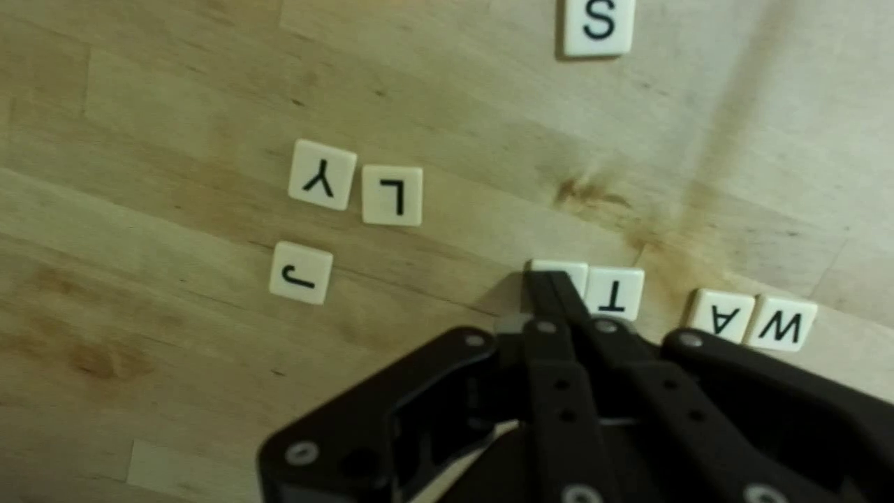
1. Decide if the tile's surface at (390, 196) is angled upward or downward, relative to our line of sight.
downward
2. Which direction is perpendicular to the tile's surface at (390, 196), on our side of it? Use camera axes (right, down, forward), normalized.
x=-0.01, y=0.32, z=-0.95
